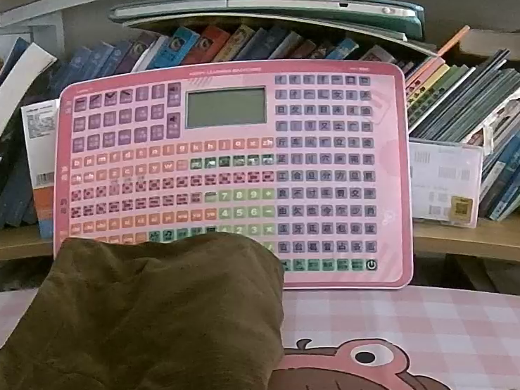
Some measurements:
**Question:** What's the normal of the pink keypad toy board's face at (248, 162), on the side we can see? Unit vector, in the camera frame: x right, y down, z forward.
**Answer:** [-0.05, -0.21, -0.98]

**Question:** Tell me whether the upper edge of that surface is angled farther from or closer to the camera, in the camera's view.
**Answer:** farther

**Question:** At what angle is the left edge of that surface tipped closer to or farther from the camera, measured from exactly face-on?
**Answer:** 4 degrees farther

